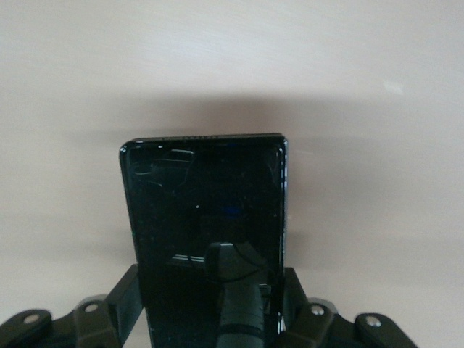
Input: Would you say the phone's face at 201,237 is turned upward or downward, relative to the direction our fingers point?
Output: Downward.
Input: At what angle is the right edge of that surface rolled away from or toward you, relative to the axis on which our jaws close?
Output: Toward me by 3 degrees.
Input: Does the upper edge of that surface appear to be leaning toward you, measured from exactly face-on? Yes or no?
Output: Yes.
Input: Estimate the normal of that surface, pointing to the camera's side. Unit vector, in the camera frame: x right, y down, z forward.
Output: [-0.05, 0.28, -0.96]
